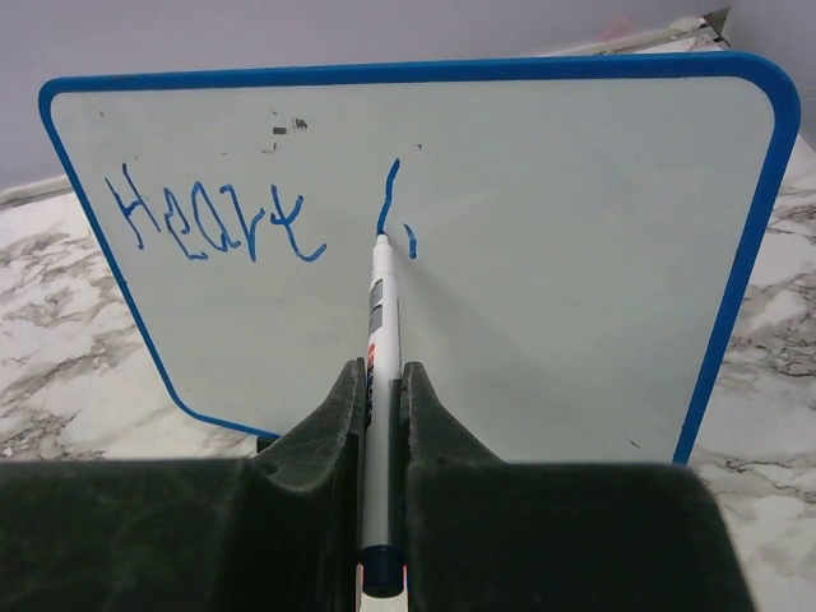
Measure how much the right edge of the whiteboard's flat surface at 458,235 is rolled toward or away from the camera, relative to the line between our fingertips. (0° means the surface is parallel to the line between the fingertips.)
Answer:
Toward the camera by 19°
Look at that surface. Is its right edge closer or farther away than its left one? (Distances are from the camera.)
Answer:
Closer
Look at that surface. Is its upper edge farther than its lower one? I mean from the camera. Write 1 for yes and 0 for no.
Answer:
0
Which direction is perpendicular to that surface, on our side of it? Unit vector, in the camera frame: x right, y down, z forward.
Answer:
(-0.34, 0.53, -0.77)
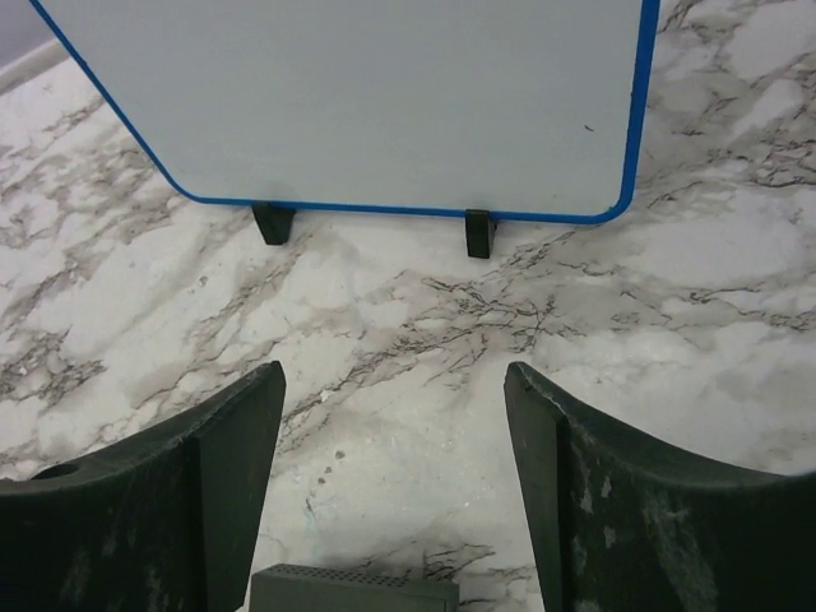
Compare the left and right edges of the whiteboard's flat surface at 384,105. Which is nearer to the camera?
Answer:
The right edge
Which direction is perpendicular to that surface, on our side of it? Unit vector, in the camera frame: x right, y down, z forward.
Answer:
(-0.31, 0.81, -0.51)
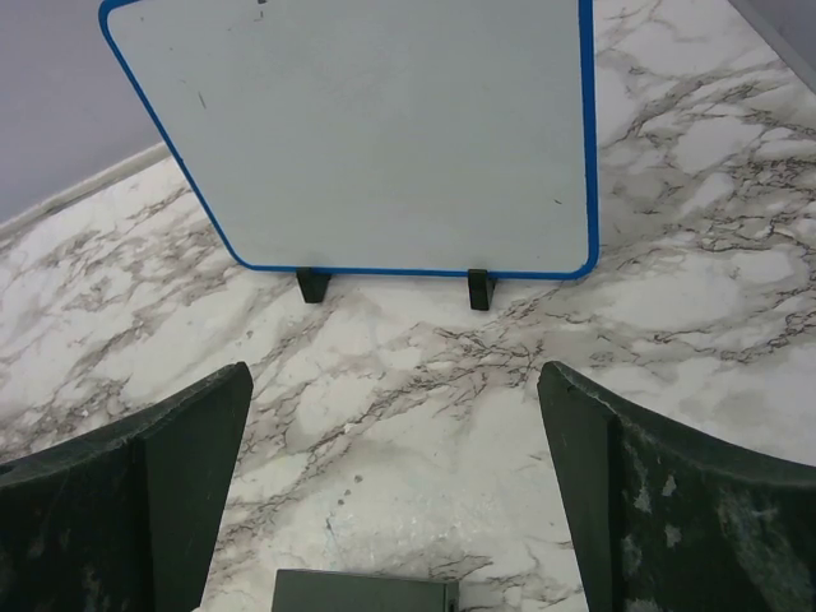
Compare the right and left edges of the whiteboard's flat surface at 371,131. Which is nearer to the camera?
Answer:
The right edge
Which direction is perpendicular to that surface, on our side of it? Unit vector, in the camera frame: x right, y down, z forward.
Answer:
(-0.35, 0.67, -0.65)
